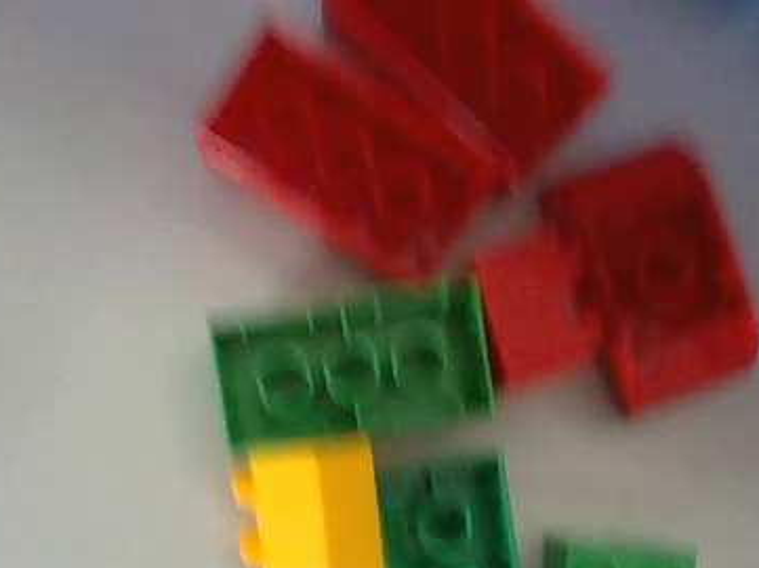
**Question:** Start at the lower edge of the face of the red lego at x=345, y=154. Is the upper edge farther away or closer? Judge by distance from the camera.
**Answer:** Farther away.

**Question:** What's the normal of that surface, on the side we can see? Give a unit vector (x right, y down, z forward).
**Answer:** (0.11, -0.19, -0.98)

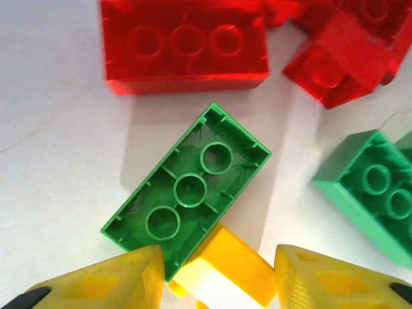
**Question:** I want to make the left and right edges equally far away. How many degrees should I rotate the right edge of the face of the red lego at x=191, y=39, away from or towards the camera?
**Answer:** Turn it towards the camera by 8°.

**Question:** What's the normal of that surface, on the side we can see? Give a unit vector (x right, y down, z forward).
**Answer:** (0.16, -0.10, -0.98)

